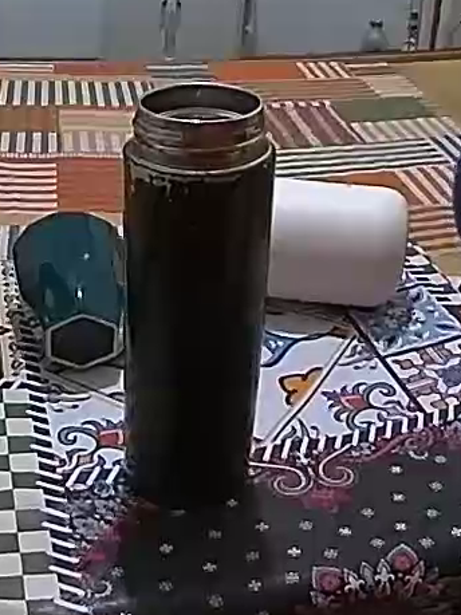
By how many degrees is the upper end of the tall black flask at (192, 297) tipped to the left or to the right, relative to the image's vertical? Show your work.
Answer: Ends: upper (197, 83); lower (183, 507)
Result: right by 2°
